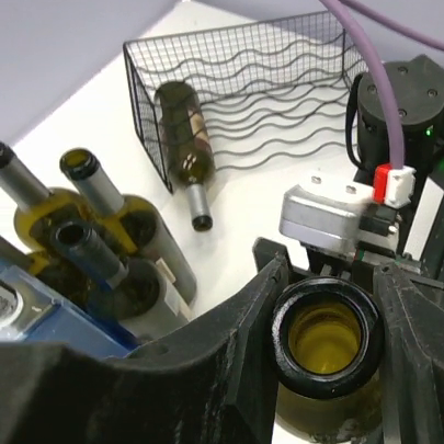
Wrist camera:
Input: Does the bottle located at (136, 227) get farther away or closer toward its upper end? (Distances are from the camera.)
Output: Closer.
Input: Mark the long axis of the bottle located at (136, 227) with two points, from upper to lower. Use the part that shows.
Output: (64, 153) and (200, 293)
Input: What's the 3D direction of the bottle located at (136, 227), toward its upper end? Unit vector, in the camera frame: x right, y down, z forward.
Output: [-0.34, -0.54, -0.77]
